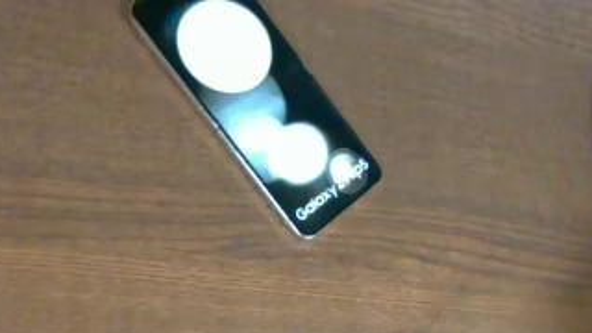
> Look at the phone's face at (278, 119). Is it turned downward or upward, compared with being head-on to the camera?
Up
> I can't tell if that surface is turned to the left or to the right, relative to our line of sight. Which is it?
Right
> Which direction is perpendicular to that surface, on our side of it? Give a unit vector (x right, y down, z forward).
x=0.34, y=-0.34, z=-0.88
